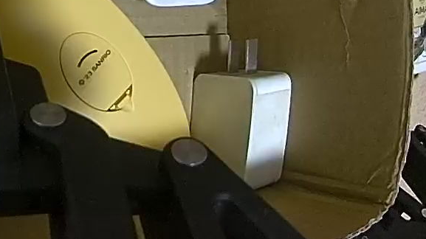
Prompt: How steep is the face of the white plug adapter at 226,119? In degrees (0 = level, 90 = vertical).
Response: 83 deg.

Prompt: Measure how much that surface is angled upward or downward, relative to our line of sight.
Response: 10 deg down.

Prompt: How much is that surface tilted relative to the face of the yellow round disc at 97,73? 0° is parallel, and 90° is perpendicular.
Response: 87 deg.

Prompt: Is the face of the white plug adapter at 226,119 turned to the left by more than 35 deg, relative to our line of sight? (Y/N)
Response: Y

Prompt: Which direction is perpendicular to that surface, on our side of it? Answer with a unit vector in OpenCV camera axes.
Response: (-0.77, 0.11, -0.63)

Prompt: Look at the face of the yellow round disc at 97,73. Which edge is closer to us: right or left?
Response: Left.

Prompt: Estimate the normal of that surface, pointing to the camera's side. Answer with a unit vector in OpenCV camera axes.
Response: (0.60, 0.10, -0.80)

